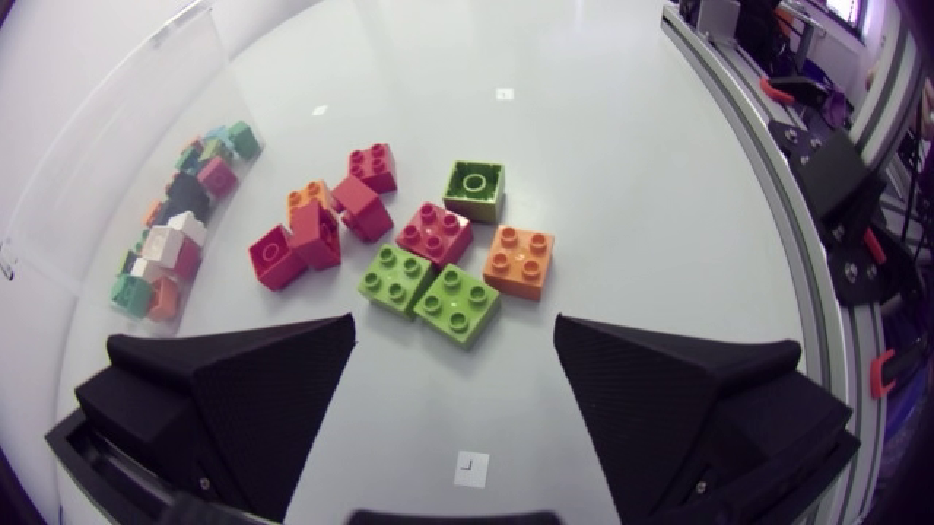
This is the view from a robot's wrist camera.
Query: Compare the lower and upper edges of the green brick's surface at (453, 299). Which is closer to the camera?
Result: The lower edge.
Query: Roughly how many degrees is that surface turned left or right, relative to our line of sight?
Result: 11° left.
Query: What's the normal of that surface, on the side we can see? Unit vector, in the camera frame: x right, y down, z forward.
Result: [-0.15, -0.47, -0.87]
